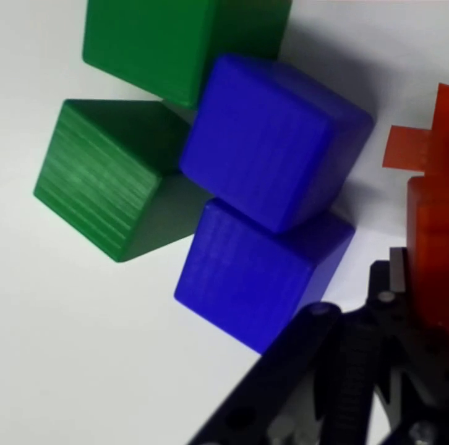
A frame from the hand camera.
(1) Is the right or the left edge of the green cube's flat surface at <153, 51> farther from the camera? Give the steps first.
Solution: Normal (right, down, forward): [-0.58, 0.26, -0.77]
Result: left
